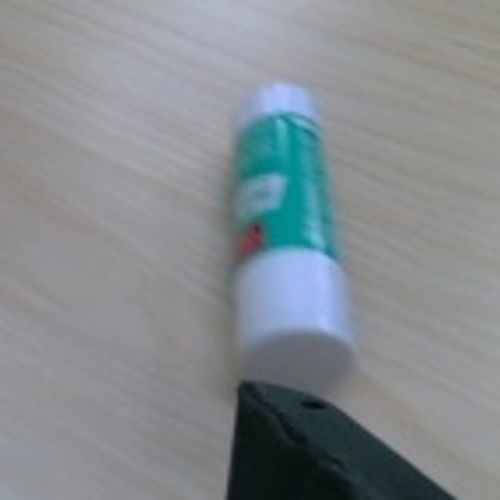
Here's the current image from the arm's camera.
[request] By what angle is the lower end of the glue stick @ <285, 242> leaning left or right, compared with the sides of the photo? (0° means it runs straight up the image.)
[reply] 4° right
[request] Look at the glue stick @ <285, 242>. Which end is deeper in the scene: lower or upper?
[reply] upper
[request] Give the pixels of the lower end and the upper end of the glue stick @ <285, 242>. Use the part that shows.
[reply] <295, 391> and <274, 84>
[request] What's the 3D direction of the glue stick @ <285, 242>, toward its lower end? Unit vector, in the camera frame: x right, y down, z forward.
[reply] x=0.04, y=0.71, z=-0.70
